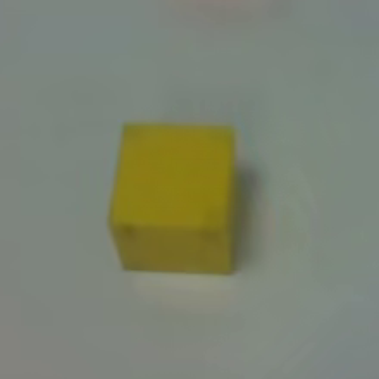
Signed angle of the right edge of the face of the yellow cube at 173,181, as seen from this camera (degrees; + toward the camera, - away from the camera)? 4
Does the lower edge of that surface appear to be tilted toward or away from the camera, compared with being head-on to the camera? Toward
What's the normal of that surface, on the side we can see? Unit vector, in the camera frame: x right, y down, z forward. x=-0.05, y=-0.44, z=-0.90
